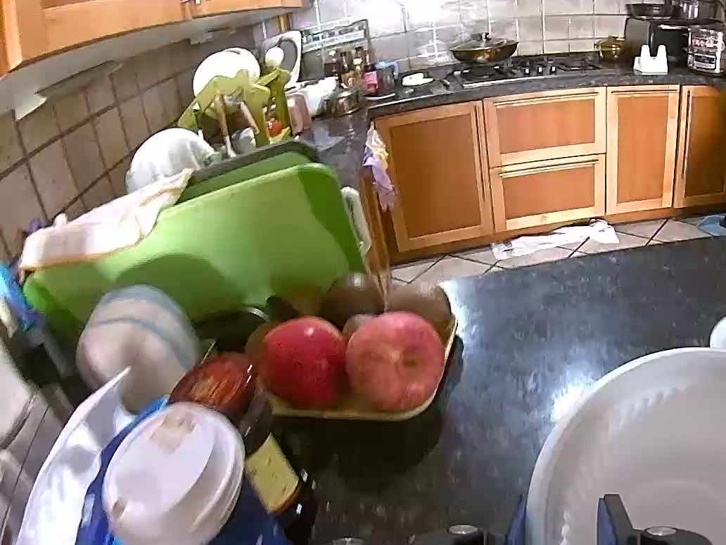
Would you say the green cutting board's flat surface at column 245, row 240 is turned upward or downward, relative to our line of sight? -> Down
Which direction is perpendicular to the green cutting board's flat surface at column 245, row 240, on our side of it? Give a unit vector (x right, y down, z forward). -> [0.10, 0.73, -0.67]
